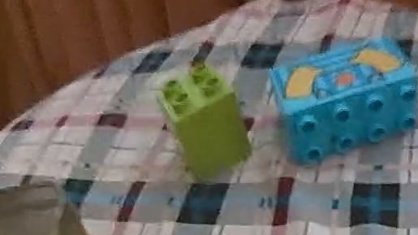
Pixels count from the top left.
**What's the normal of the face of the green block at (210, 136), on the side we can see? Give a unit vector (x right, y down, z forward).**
(0.32, 0.42, -0.85)

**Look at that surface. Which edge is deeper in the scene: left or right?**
right

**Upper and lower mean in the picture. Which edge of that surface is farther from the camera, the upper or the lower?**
lower

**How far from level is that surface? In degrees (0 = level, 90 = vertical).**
87 deg

